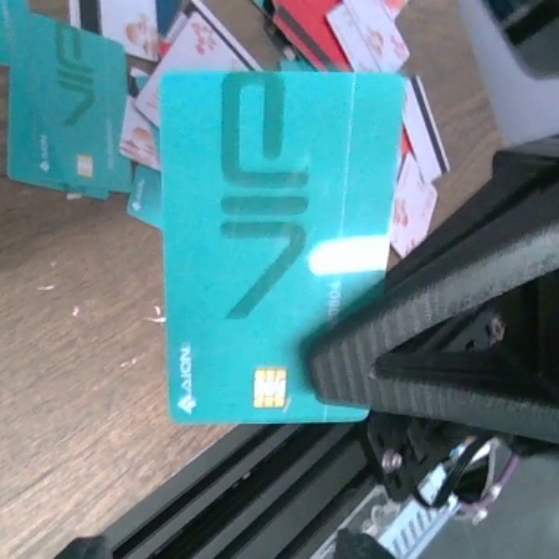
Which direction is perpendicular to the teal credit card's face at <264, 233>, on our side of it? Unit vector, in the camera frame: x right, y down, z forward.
(0.18, 0.25, -0.95)

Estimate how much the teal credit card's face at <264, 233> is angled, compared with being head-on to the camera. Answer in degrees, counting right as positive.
9

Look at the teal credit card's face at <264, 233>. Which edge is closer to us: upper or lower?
the upper edge

